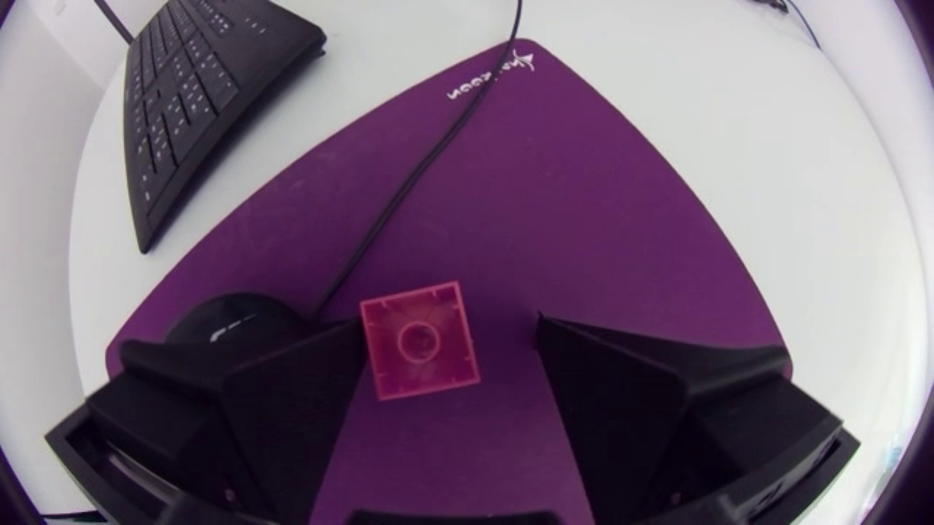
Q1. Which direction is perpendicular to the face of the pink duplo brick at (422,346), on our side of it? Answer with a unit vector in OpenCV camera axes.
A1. [0.04, -0.23, -0.97]

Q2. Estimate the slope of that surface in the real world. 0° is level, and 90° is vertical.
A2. 4°

